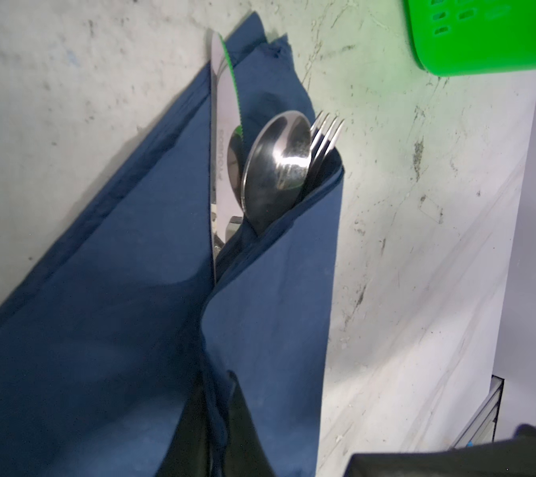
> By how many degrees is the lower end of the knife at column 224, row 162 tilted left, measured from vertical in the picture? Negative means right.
1
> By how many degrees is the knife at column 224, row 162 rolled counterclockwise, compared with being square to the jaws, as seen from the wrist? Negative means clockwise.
-1
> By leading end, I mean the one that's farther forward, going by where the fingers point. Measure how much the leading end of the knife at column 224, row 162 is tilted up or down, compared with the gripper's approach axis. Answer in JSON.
{"direction": "up", "degrees": 71}
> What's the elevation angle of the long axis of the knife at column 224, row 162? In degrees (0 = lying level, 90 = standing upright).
0 deg.
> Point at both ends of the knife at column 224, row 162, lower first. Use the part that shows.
column 223, row 270 and column 226, row 31
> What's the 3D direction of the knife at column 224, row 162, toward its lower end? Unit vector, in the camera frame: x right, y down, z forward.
x=-0.04, y=0.99, z=0.15
